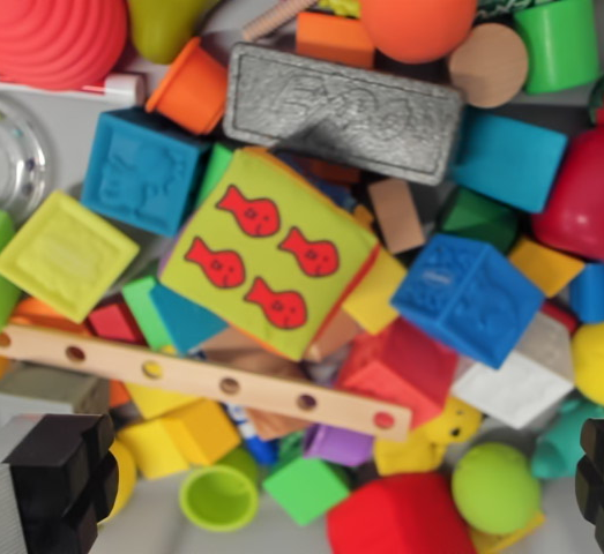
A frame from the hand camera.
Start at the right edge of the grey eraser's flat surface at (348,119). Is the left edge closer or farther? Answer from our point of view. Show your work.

Normal (right, down, forward): x=-0.29, y=0.33, z=-0.90
Result: farther

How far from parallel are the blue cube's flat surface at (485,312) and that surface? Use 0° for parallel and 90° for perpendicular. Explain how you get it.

Normal (right, down, forward): x=0.32, y=0.19, z=-0.93
Other normal: x=-0.29, y=0.33, z=-0.90
Result: 36°

